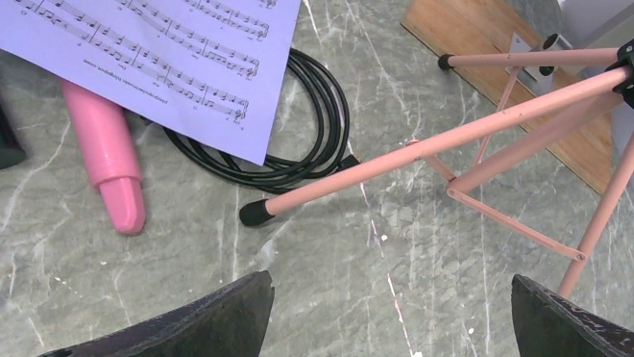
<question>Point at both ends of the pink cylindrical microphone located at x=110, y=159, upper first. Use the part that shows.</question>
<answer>x=81, y=78 and x=135, y=232</answer>
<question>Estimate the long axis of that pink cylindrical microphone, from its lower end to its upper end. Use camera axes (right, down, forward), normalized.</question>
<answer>x=-0.30, y=-0.94, z=0.16</answer>
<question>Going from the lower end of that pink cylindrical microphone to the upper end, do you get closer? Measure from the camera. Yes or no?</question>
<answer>No</answer>
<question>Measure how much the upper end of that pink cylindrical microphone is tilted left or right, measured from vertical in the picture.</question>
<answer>Left by 19°</answer>
